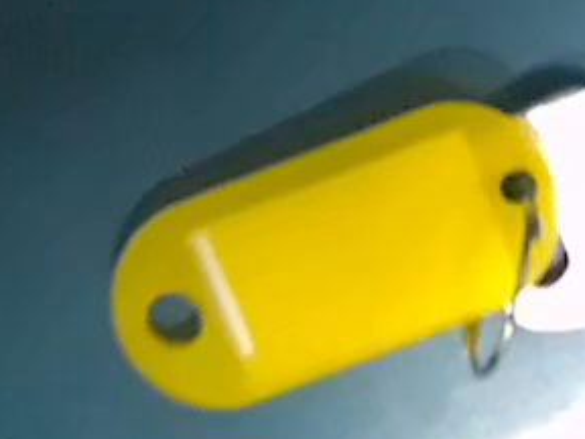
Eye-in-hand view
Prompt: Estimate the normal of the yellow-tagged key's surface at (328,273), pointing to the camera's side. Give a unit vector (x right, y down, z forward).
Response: (-0.10, 0.31, -0.94)

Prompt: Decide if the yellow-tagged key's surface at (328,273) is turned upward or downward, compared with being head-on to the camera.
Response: Downward.

